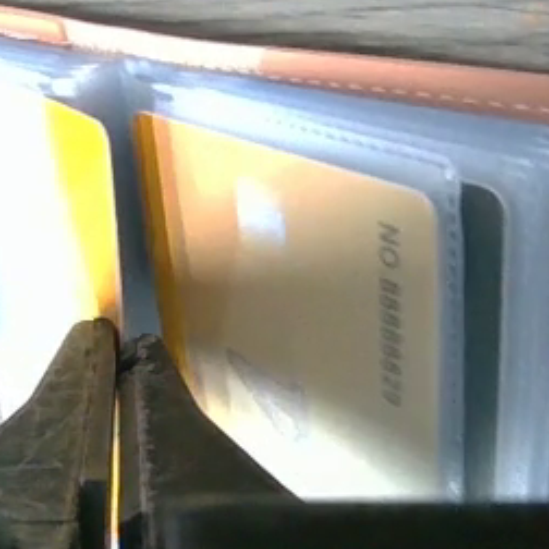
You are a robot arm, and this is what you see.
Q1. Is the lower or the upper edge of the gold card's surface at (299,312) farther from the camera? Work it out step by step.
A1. Normal (right, down, forward): [-0.65, 0.37, -0.66]
Result: lower

